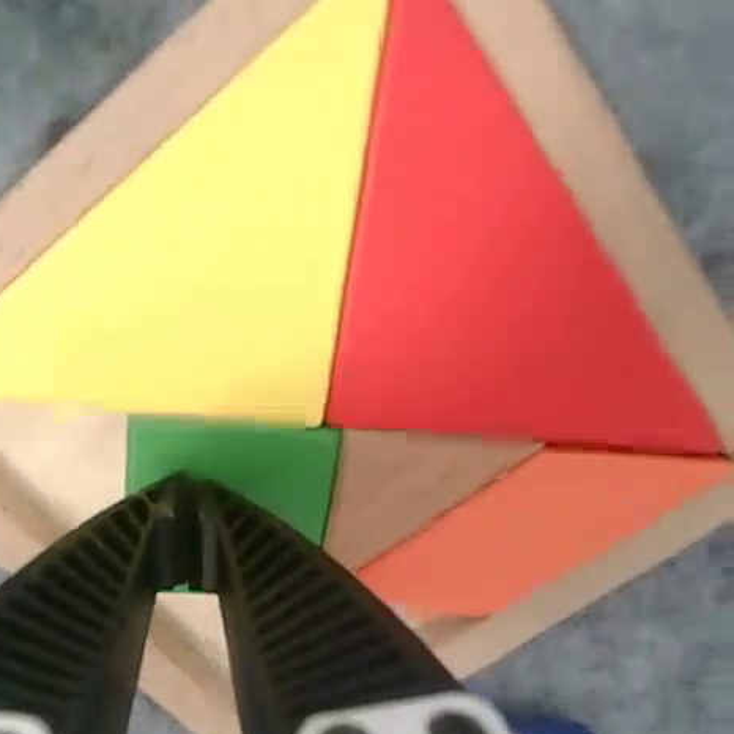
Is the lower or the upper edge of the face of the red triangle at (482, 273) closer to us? upper
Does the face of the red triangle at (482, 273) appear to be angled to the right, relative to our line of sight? yep
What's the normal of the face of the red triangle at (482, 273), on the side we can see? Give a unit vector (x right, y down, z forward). (0.21, 0.36, -0.91)
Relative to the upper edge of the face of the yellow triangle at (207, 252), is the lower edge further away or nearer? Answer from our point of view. further away
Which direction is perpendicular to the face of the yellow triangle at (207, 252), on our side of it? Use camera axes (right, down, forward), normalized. (0.16, 0.35, -0.92)
